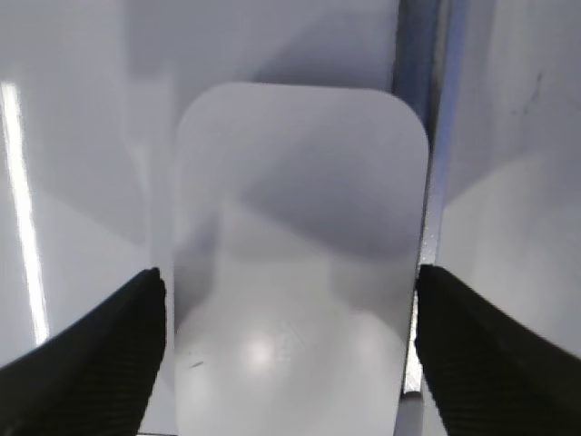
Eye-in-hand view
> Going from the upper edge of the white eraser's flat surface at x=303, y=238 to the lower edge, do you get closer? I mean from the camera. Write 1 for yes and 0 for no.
0
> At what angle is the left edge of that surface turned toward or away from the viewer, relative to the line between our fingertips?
4° away
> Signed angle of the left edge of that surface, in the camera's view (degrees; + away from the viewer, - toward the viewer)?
1
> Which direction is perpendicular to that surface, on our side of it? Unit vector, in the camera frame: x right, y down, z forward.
x=-0.04, y=0.23, z=-0.97
